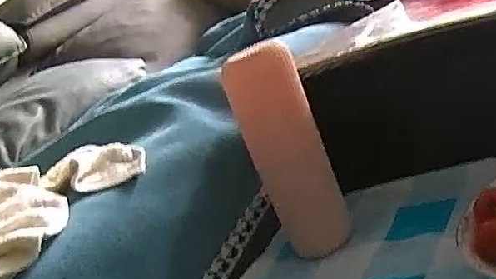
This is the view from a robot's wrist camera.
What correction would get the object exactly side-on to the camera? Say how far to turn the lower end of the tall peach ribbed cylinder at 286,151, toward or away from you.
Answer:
turn it toward me by 16°
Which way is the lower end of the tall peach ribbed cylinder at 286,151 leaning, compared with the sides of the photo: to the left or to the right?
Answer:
right
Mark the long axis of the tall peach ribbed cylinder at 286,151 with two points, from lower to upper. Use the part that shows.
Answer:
328,253 and 248,47
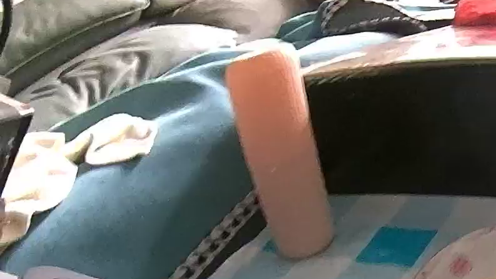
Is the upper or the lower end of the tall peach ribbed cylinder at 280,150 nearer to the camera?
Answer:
upper
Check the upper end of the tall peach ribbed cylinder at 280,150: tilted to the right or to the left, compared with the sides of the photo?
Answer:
left
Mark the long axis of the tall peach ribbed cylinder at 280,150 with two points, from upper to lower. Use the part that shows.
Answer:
259,45 and 309,255
